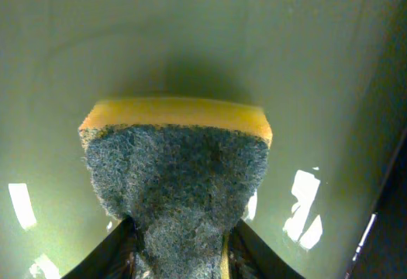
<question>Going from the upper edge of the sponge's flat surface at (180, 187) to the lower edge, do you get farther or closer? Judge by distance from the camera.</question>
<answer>farther</answer>
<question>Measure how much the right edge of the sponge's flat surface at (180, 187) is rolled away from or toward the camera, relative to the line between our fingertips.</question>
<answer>3 deg toward</answer>
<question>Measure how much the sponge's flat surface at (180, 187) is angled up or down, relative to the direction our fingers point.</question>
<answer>6 deg up</answer>
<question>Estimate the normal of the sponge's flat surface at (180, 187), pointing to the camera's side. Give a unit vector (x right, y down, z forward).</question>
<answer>(0.02, 0.35, -0.94)</answer>
